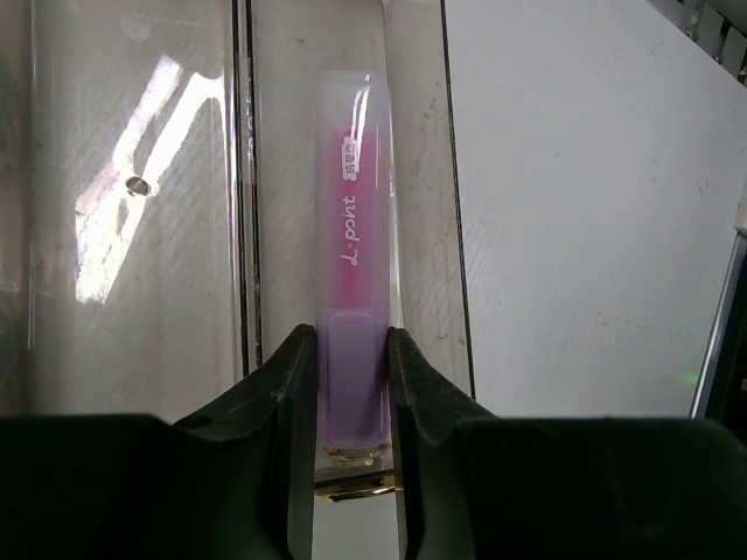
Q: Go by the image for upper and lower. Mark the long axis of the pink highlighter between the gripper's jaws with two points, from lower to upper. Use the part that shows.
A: x=353, y=449 and x=351, y=71
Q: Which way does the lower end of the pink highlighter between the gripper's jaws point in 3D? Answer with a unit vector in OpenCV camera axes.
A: (0.00, 1.00, 0.00)
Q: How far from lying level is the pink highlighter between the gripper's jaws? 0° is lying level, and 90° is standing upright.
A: 6°.
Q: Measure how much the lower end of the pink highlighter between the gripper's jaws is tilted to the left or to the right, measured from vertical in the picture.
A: 0°.
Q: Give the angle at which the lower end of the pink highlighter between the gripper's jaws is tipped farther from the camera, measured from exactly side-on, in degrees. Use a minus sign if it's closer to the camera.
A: -2
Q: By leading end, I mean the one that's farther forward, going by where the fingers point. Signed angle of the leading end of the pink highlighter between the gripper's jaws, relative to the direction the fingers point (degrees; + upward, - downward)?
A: 40
